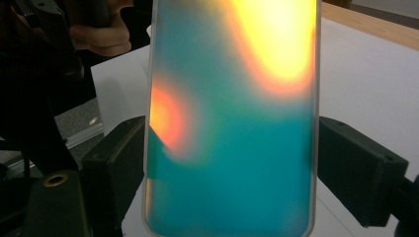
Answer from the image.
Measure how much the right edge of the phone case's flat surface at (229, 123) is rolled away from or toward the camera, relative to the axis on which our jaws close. Toward by 2 degrees.
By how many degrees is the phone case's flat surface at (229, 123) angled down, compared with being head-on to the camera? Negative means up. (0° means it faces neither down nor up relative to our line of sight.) 0
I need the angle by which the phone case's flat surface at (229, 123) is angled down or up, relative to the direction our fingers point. Up by 20 degrees.
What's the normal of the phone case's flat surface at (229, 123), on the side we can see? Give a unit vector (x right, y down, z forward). (-0.03, -0.03, -1.00)
